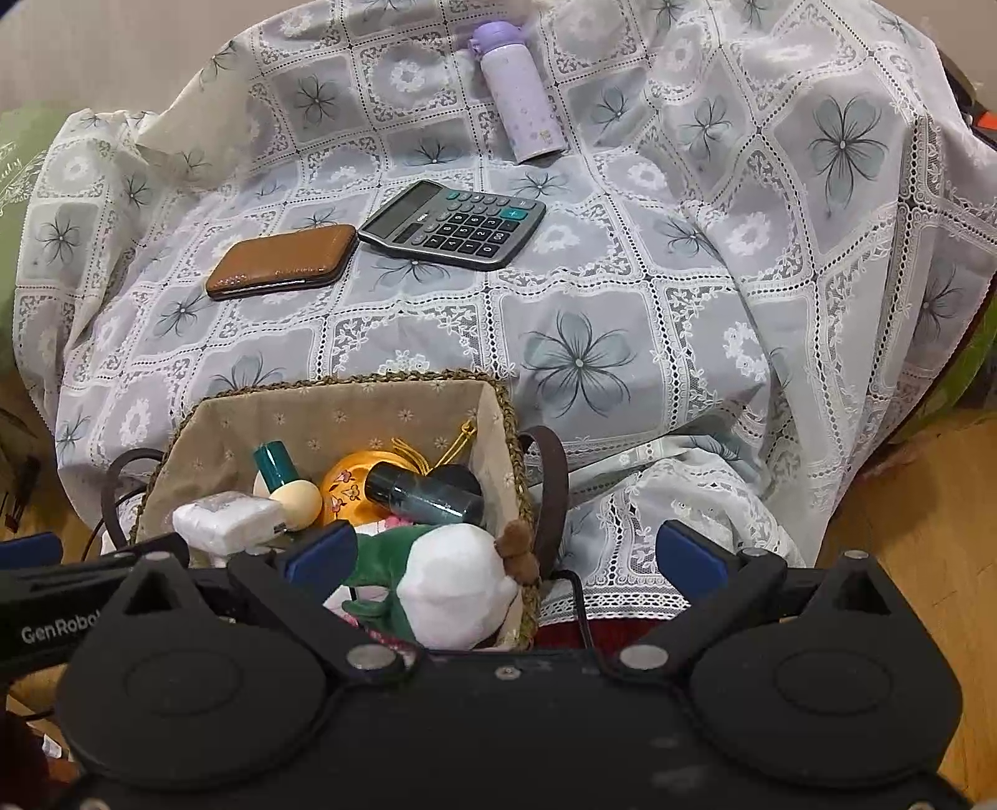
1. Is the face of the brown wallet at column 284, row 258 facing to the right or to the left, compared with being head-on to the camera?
left
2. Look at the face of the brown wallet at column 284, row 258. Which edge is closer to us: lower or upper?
lower
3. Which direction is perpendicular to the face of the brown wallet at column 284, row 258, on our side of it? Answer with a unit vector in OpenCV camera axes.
[-0.07, -0.57, -0.82]
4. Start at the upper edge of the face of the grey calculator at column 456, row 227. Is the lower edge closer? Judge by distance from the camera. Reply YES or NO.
YES
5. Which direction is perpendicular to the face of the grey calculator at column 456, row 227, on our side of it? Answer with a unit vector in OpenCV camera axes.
[-0.05, -0.61, -0.79]
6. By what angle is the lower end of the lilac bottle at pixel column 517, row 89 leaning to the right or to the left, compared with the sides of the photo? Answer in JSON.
{"direction": "right", "degrees": 20}
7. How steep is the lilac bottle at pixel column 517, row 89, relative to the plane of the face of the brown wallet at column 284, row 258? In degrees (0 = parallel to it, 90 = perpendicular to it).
54°
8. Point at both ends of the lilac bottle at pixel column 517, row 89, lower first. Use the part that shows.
column 541, row 158 and column 492, row 21
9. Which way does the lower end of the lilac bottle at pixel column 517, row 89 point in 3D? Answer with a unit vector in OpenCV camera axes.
[0.30, 0.89, 0.34]
